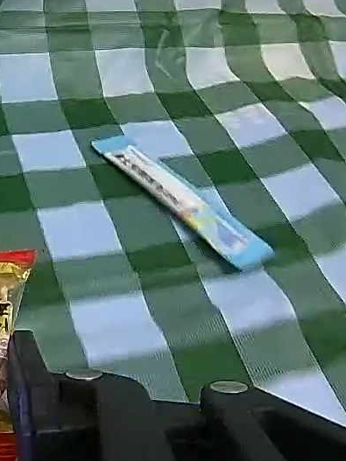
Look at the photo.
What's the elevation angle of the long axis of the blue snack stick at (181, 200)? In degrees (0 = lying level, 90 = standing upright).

1 deg.

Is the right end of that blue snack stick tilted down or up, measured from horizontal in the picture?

Down.

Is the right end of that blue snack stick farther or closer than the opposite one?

Closer.

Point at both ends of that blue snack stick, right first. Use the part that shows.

(264, 266) and (97, 135)

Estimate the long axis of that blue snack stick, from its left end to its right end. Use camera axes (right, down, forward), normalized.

(0.71, 0.57, -0.42)

